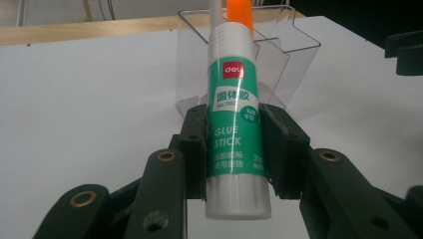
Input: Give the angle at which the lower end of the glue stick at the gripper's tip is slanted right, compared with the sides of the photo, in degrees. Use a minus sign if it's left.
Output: 2
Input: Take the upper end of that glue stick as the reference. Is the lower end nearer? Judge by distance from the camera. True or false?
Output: True
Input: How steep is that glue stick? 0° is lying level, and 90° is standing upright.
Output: 17 deg
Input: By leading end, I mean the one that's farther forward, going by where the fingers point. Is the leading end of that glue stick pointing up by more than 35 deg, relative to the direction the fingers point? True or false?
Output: True
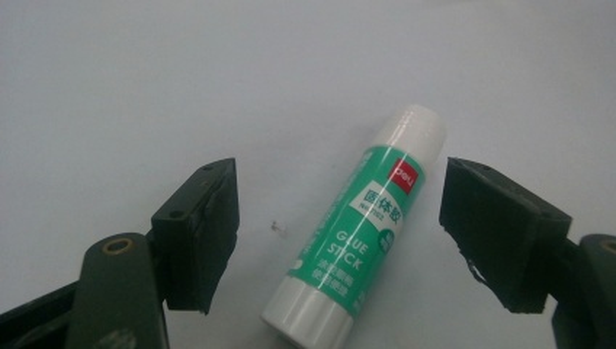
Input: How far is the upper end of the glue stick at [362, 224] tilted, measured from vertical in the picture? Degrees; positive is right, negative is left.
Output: 29
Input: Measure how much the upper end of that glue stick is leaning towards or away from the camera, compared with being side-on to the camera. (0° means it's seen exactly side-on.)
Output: 24 deg away
